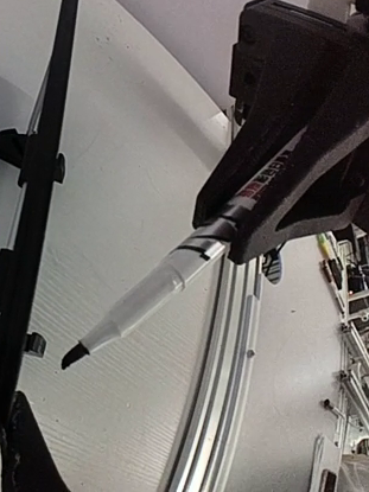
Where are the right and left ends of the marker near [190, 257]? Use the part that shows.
[303, 131] and [62, 368]
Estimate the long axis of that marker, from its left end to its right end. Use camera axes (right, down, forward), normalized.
(0.67, -0.63, 0.39)
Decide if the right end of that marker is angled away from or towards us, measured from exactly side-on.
Away
